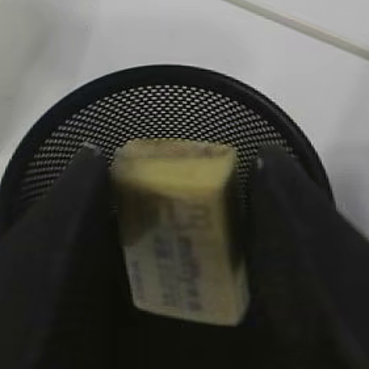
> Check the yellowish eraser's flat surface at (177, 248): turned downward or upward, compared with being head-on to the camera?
Downward.
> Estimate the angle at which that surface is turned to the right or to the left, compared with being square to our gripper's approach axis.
13 deg to the left.
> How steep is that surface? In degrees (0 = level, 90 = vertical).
54 deg.
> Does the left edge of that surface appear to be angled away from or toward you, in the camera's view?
Away from me.
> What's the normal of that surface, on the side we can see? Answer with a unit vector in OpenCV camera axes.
(-0.20, 0.49, -0.85)
